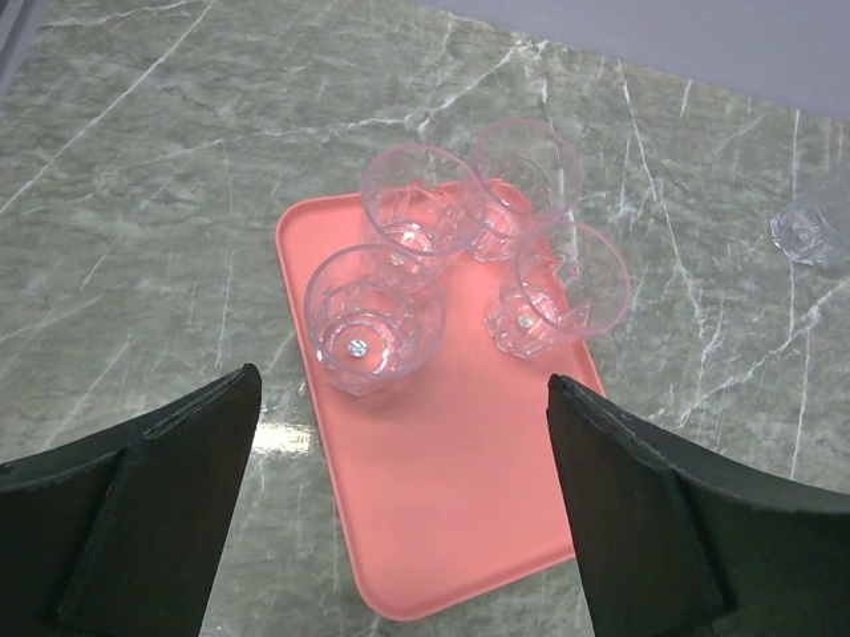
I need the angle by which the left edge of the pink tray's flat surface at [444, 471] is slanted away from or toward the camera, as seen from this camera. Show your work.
Normal (right, down, forward): (0.24, -0.33, -0.91)
Result: toward by 16 degrees
